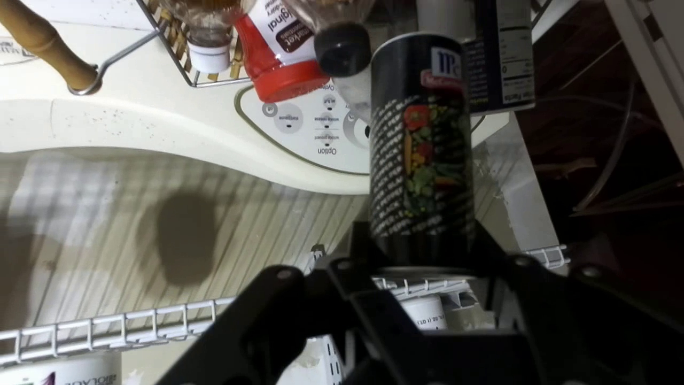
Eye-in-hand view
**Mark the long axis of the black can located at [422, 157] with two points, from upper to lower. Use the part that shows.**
[420, 31] and [423, 277]

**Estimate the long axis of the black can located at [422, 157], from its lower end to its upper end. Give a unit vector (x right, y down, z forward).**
(0.03, -0.98, 0.21)

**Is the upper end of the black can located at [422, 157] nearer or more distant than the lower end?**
More distant

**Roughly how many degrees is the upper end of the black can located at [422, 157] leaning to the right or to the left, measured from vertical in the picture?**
1° to the left

